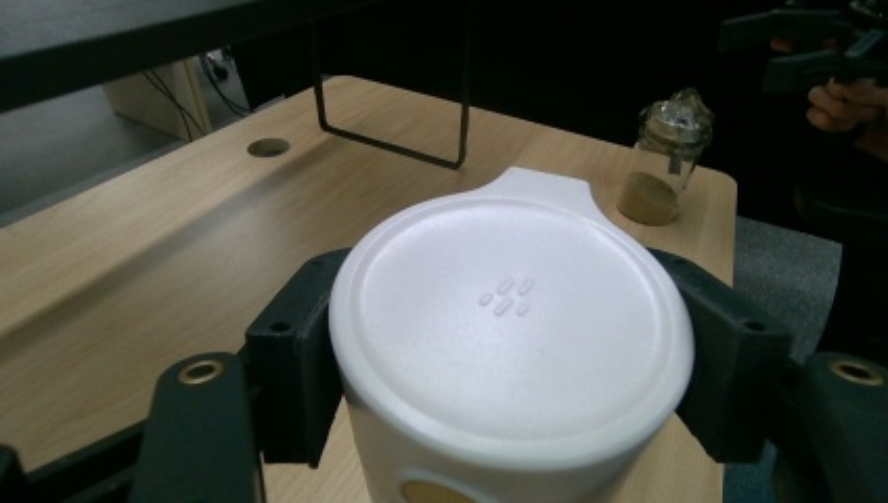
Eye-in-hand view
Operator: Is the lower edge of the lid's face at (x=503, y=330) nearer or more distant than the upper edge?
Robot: nearer
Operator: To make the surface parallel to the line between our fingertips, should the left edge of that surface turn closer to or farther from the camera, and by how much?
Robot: turn it farther from the camera by 2°
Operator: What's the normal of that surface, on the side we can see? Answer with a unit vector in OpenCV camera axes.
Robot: [0.03, -0.70, -0.71]
